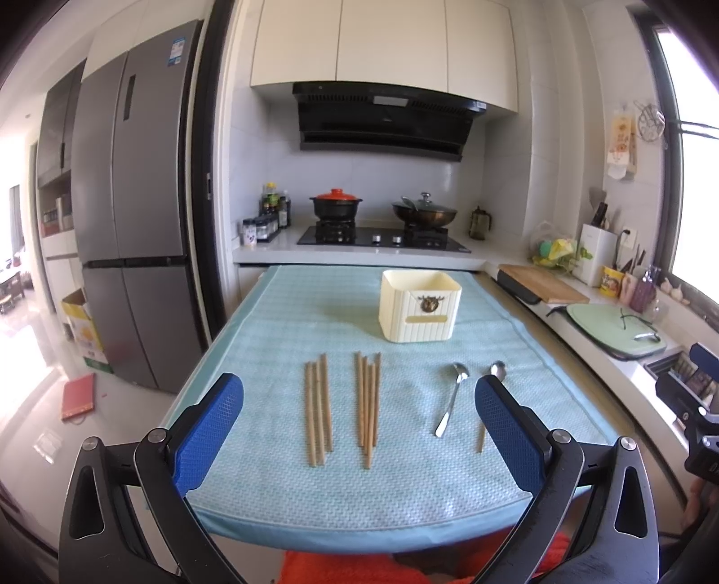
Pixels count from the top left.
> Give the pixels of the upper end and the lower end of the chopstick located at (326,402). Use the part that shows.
(323,353) and (330,451)
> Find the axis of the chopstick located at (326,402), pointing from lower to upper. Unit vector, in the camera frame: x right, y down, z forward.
[-0.14, -0.39, 0.91]
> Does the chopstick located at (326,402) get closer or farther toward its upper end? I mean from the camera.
farther
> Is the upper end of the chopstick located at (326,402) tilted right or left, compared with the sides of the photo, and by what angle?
left by 4 degrees
